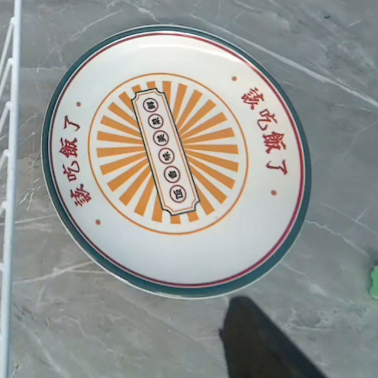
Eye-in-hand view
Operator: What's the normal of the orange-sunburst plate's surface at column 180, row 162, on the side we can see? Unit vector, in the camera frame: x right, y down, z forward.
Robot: x=0.21, y=-0.26, z=-0.94
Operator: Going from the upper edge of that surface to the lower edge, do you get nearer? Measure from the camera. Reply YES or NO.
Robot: YES
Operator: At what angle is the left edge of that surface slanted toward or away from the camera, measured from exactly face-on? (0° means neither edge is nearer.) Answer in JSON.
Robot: {"direction": "toward", "degrees": 11}
